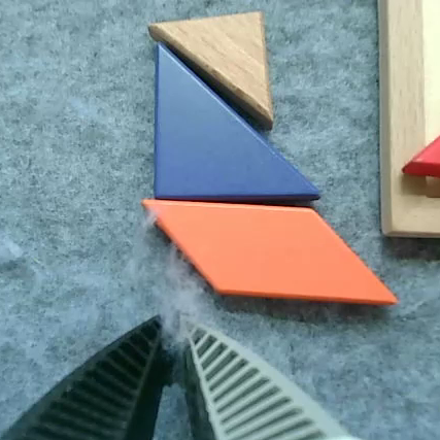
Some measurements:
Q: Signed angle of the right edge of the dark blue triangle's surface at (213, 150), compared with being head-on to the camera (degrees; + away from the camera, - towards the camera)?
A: -3
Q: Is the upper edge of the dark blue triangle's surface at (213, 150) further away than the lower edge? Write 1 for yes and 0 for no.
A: 1
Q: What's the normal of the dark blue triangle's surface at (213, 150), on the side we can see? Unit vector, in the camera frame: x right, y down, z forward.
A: (-0.04, -0.16, -0.99)
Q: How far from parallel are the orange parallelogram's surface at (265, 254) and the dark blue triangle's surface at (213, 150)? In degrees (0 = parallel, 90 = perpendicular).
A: 3 degrees.
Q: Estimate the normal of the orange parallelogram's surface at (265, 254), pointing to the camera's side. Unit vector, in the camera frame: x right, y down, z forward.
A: (-0.01, -0.20, -0.98)
